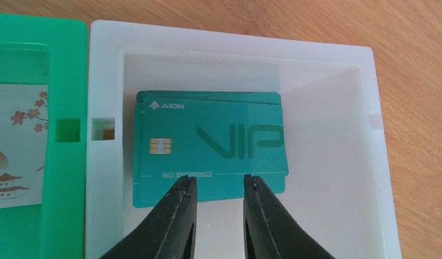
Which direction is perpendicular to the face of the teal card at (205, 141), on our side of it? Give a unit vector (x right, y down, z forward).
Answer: [0.35, -0.07, -0.93]
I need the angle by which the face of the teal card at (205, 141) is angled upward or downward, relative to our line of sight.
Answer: 2° up
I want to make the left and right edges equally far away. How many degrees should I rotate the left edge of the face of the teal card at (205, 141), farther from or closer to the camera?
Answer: turn it 17° farther from the camera
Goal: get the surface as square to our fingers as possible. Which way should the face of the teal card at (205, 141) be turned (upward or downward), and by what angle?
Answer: turn it 37° down
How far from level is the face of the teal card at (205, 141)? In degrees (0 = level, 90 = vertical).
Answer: 1°
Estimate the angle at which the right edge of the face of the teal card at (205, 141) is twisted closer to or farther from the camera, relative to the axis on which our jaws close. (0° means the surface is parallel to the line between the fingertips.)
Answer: 21° farther
